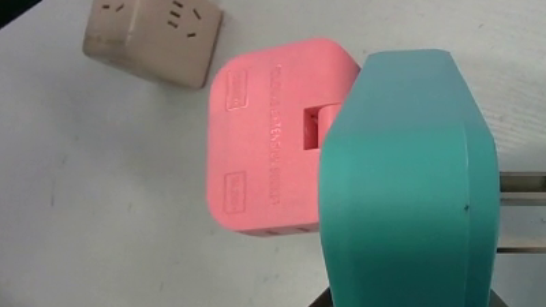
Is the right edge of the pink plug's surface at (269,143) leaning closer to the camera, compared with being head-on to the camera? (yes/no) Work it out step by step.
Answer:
Normal (right, down, forward): [-0.52, -0.27, -0.81]
Result: yes
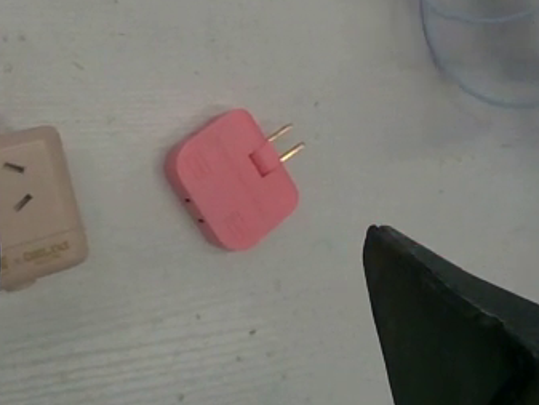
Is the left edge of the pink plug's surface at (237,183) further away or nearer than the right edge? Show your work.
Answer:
Normal (right, down, forward): [0.50, -0.02, -0.87]
Result: nearer
